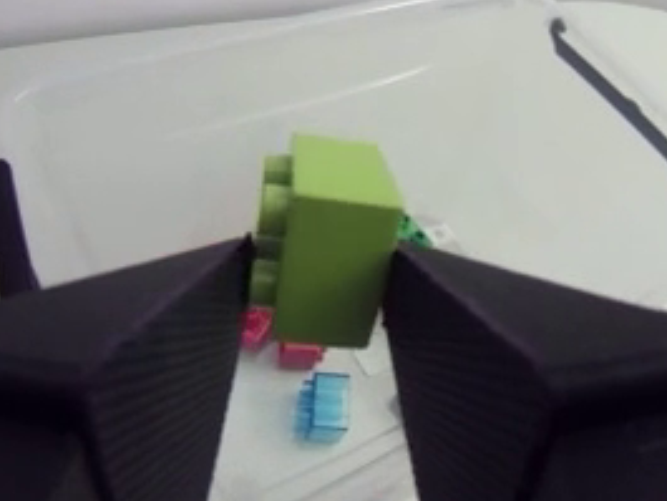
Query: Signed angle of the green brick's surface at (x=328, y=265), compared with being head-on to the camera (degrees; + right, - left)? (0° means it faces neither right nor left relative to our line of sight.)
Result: 6
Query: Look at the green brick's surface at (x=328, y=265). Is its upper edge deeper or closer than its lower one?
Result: Closer.
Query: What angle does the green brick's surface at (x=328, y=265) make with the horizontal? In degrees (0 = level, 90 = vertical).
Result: 59 degrees.
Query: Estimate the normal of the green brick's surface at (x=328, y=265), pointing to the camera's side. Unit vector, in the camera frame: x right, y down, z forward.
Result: (0.10, 0.46, -0.88)
